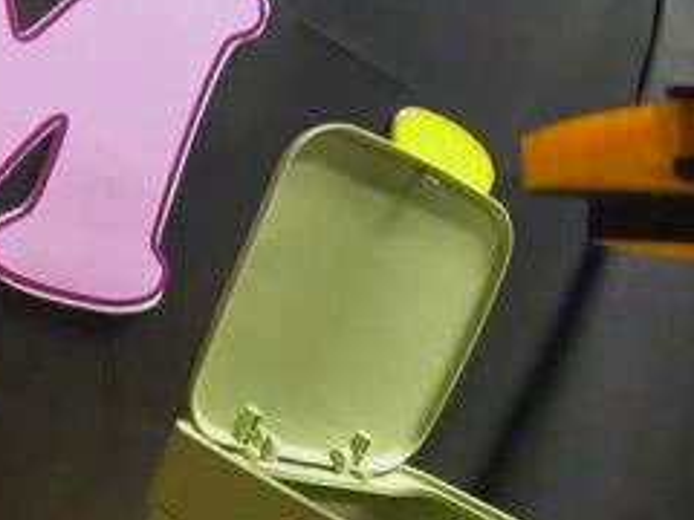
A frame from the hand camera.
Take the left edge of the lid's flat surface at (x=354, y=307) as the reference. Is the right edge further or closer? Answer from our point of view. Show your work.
Normal (right, down, forward): [0.62, 0.20, -0.75]
Result: Further.

